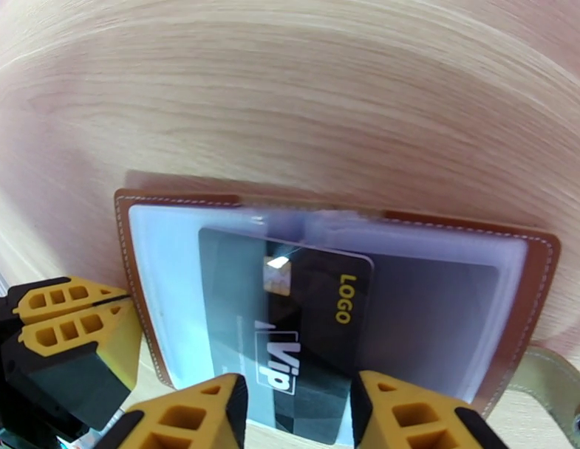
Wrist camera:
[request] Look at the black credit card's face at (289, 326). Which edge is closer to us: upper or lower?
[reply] upper
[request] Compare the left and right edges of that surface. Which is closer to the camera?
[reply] right
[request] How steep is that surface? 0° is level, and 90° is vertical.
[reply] 2 deg
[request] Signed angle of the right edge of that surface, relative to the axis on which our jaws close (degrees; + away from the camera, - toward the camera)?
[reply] -20
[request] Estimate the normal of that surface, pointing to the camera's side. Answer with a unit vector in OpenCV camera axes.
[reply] (-0.36, 0.26, -0.90)
